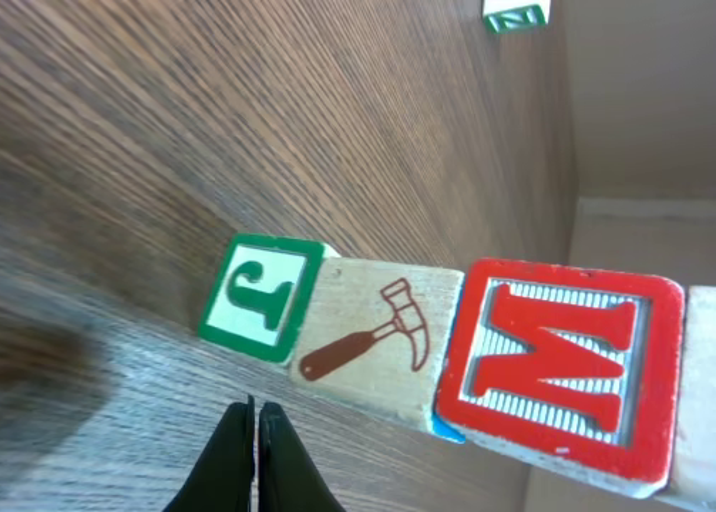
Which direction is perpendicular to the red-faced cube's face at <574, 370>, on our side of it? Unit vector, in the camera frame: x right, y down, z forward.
x=-0.37, y=-0.46, z=-0.81
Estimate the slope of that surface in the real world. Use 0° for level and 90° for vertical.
90°
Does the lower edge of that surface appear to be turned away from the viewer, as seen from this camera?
no
